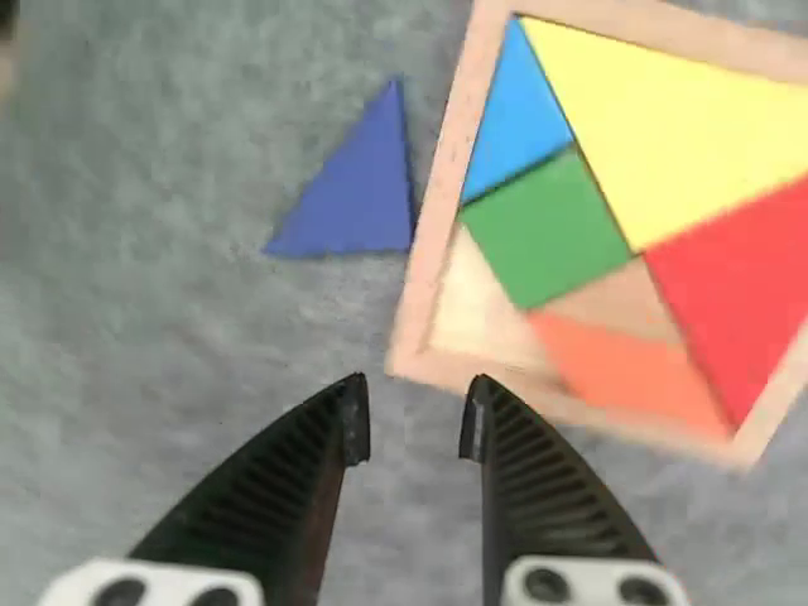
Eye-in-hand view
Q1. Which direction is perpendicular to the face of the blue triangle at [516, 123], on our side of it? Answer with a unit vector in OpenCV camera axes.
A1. x=-0.18, y=0.42, z=-0.89

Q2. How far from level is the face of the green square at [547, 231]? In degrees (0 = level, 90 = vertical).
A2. 0 deg

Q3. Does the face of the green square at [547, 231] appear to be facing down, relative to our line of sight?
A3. yep

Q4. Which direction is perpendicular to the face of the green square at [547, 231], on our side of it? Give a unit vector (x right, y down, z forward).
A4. x=-0.14, y=0.43, z=-0.89

